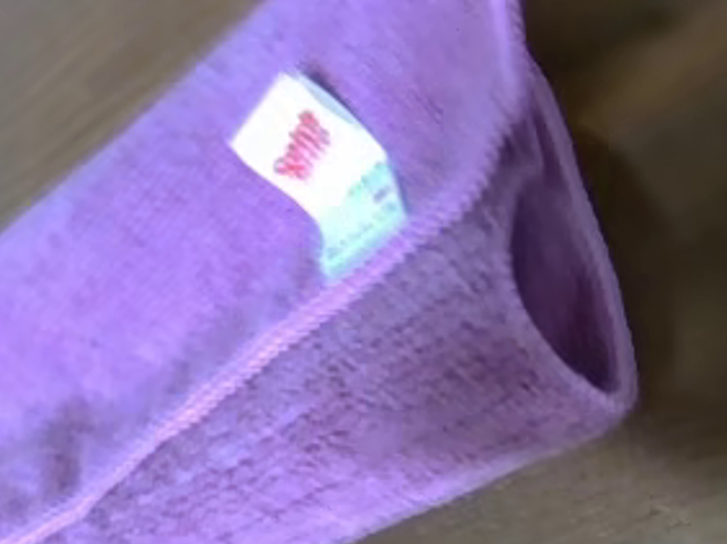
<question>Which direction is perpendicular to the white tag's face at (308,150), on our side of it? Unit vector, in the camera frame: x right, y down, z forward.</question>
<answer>(-0.54, 0.11, -0.83)</answer>
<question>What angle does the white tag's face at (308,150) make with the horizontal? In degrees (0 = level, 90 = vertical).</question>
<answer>18 deg</answer>
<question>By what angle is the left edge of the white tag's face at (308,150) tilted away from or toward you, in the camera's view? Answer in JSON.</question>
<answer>{"direction": "away", "degrees": 36}</answer>
